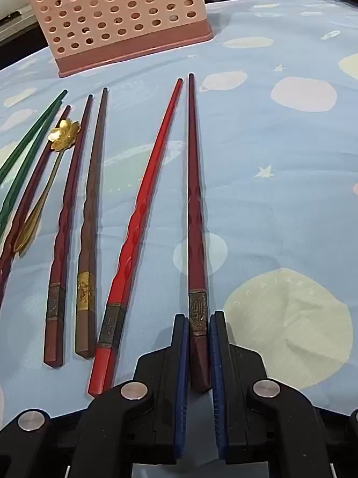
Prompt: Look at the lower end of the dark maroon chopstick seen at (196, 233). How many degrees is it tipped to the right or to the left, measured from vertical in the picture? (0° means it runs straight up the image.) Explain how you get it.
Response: Ends: lower (201, 392); upper (191, 74)
Result: right by 2°

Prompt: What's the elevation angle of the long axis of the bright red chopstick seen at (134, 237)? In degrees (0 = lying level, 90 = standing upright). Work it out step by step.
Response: Ends: upper (181, 79); lower (98, 398)
Axis, lower to upper (right, down, forward): [0.13, -0.80, 0.59]
Up: [-0.23, -0.59, -0.77]
Result: 1°

